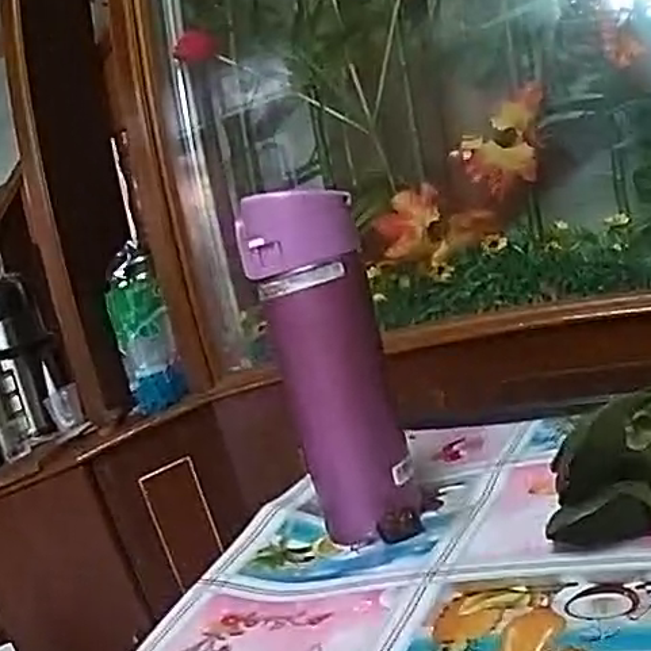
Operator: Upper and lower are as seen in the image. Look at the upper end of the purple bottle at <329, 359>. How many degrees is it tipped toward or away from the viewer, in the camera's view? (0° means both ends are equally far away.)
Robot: 9° toward
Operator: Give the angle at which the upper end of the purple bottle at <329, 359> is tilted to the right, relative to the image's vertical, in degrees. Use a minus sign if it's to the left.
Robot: -14
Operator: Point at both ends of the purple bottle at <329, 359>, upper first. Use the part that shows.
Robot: <288, 183> and <379, 536>
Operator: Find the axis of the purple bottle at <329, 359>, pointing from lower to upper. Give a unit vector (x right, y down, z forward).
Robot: (-0.27, -0.96, -0.11)
